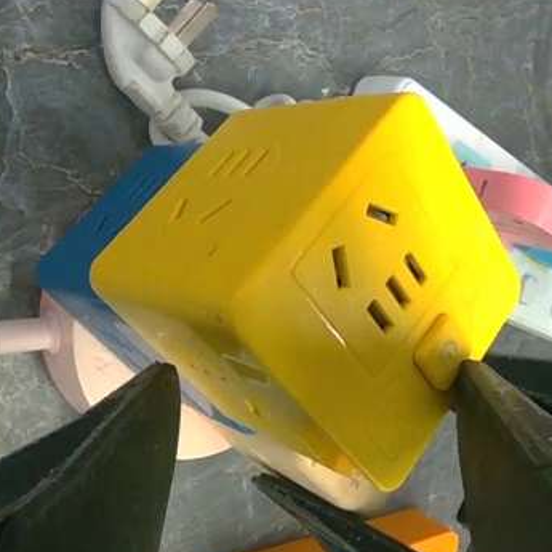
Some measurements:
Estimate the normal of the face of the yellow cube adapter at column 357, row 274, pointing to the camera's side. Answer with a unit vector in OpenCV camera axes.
(0.53, 0.07, -0.84)
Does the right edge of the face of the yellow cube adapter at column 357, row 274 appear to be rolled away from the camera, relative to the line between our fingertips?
yes
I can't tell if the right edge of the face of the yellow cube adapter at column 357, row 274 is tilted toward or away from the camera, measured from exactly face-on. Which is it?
away from the camera
